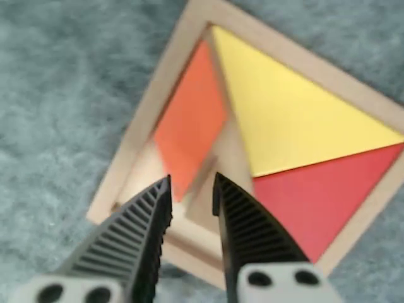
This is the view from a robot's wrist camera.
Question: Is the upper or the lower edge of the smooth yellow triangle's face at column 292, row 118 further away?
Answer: lower

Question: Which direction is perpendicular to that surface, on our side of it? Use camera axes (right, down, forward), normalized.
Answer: x=-0.11, y=0.28, z=-0.95

